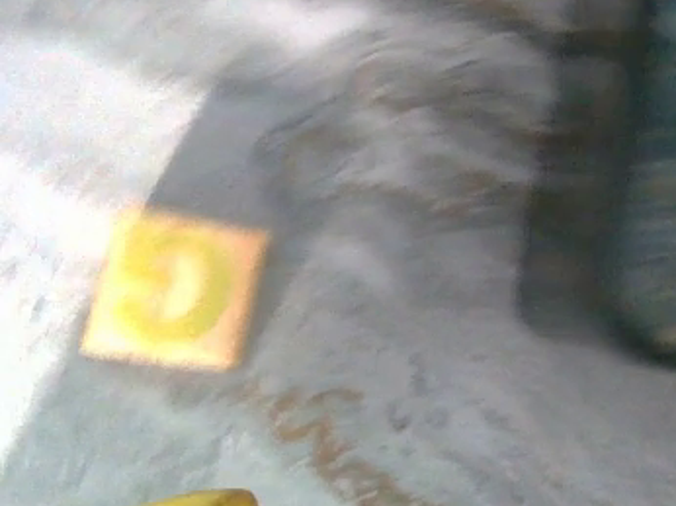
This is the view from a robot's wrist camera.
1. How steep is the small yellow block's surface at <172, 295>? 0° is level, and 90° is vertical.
1 degree
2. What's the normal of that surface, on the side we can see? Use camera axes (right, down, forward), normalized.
(-0.05, -0.07, -1.00)
